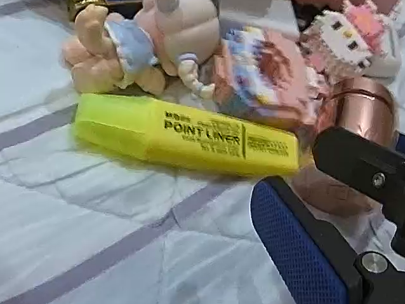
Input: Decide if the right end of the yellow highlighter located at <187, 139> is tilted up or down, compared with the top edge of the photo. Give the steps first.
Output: Ends: right <302, 159>; left <73, 116>
Result: down
